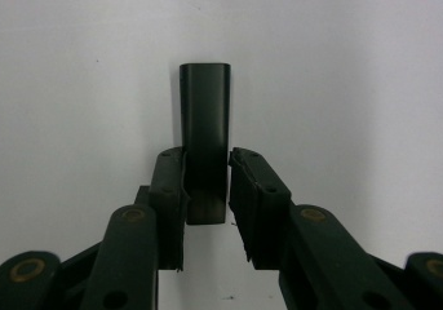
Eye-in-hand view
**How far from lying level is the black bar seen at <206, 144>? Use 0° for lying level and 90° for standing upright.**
3 deg

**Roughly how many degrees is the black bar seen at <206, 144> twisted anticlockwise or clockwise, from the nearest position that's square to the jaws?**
3 deg anticlockwise

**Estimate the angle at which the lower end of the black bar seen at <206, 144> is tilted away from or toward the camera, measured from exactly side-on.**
12 deg away

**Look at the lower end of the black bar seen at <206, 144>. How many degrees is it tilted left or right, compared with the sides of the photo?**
2 deg right

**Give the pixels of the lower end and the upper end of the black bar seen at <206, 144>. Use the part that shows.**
<208, 224> and <203, 63>

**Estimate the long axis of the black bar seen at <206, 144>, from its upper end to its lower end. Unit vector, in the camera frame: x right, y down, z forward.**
[0.02, 0.97, 0.23]

